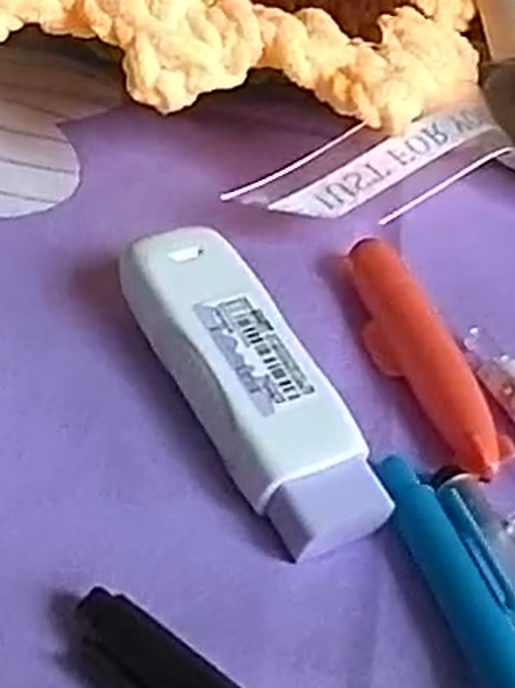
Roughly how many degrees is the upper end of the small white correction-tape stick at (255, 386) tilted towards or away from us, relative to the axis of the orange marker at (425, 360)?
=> towards us by 9 deg
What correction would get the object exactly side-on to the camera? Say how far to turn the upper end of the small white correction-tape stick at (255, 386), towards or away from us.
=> turn it towards us by 28 deg
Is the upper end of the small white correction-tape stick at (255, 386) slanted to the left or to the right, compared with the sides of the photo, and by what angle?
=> to the left by 31 deg
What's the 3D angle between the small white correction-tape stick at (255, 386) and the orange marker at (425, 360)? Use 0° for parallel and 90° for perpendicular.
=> 11 deg
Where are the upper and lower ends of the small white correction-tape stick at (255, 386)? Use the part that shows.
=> (157, 228) and (348, 547)
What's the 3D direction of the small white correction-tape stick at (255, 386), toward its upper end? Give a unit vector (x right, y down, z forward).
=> [-0.46, -0.74, 0.48]
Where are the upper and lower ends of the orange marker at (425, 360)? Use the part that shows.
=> (355, 244) and (491, 478)
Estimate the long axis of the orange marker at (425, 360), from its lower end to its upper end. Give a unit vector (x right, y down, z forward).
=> [-0.33, -0.71, 0.62]
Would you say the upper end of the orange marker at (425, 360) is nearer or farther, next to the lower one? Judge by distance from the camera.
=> farther
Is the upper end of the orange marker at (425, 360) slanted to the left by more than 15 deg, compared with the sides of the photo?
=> yes
